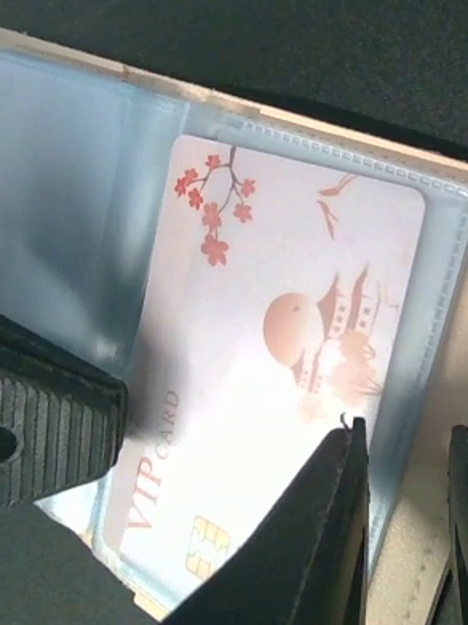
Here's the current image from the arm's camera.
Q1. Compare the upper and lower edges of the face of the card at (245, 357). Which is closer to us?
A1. upper

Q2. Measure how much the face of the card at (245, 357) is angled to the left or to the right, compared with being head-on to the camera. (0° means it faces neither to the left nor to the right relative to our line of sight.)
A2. left by 40 degrees

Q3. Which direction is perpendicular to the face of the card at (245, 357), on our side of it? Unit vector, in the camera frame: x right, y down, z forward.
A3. (-0.65, 0.07, -0.76)

